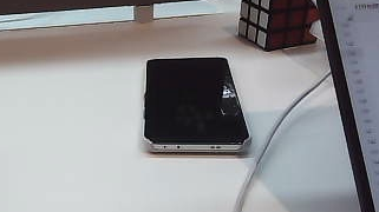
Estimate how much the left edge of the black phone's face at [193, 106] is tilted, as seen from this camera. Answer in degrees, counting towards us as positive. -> 6
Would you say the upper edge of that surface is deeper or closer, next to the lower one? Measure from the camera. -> deeper
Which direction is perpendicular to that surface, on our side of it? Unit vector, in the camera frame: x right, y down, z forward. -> [0.05, -0.89, -0.45]
